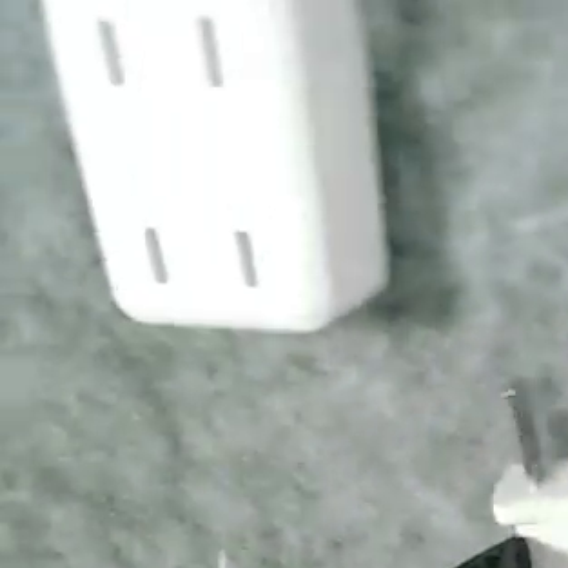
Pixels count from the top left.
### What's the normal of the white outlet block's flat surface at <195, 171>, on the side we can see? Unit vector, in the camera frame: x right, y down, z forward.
[-0.40, 0.28, -0.87]

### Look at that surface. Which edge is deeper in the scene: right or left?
Left

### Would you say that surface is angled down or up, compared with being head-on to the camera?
Down

